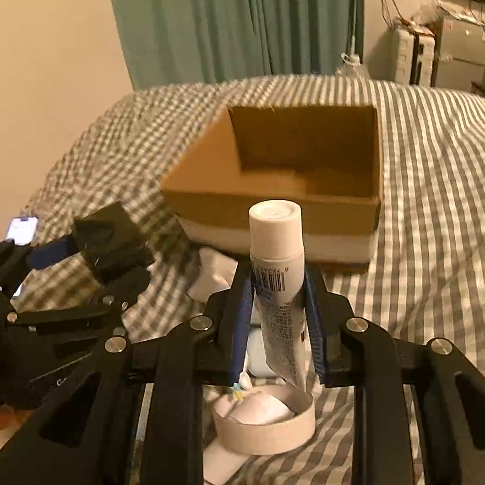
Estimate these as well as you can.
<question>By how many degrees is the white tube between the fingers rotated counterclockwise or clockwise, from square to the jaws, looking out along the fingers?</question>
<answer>2 degrees counterclockwise</answer>
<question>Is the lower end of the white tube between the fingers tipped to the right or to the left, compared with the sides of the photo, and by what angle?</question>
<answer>2 degrees to the right</answer>
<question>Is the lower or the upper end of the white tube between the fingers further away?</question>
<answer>The lower end</answer>
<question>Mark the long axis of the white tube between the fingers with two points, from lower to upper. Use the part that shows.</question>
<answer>(286, 391) and (278, 200)</answer>
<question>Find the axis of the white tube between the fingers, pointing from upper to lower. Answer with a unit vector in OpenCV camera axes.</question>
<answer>[0.08, 0.91, 0.40]</answer>
